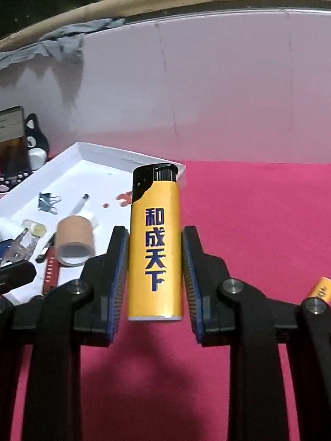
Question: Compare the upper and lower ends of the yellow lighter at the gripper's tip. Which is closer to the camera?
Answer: The lower end.

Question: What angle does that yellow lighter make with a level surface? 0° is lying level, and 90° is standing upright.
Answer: 11 degrees.

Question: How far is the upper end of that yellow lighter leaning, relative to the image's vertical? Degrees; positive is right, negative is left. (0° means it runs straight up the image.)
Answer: 2

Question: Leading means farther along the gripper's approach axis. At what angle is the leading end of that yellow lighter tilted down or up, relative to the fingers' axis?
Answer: Up by 30 degrees.

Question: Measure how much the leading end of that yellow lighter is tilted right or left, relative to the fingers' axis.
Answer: Right by 2 degrees.

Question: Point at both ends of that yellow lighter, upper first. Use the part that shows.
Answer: x=157, y=163 and x=152, y=321

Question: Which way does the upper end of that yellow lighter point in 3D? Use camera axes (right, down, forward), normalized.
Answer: [0.00, -0.84, 0.54]

